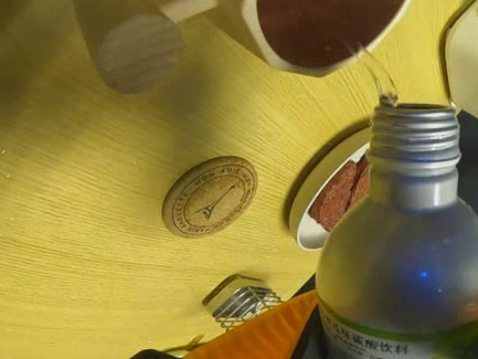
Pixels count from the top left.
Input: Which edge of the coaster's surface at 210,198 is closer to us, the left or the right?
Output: Left.
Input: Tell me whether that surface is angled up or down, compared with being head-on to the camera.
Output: Down.
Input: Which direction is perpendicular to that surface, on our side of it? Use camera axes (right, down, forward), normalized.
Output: (0.59, 0.52, -0.61)
